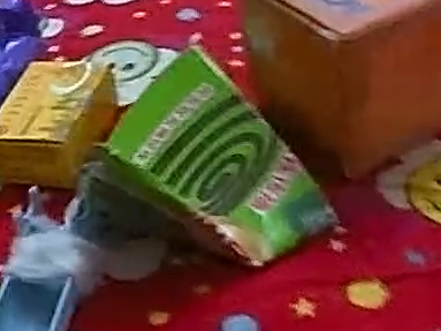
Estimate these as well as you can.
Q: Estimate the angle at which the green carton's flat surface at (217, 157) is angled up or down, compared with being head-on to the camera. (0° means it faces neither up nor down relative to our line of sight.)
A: 27 degrees up
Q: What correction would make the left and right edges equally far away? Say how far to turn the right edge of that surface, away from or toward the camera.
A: turn it 18 degrees away from the camera
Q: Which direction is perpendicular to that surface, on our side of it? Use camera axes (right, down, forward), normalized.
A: x=-0.27, y=-0.43, z=-0.86
